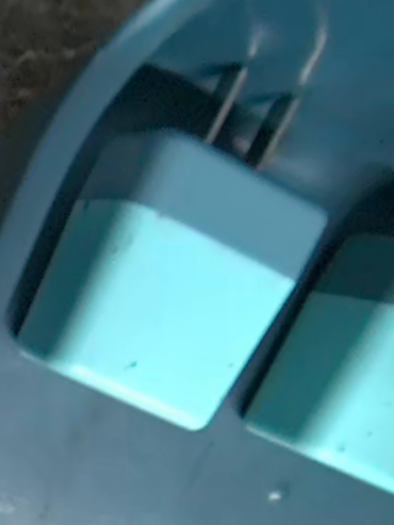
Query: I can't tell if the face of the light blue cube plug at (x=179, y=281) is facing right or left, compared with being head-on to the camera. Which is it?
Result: Right
